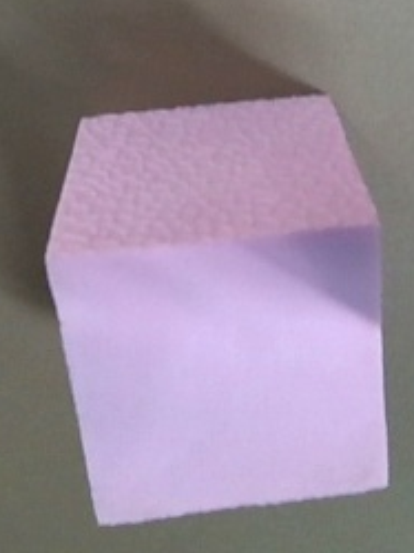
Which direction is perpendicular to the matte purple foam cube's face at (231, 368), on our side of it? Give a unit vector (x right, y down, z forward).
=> (0.02, 0.54, -0.84)
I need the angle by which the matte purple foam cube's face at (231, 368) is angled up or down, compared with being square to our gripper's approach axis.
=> 12° down
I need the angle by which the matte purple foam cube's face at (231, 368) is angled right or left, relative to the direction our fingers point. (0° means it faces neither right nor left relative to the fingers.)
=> 6° right
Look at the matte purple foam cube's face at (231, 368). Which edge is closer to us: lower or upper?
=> upper
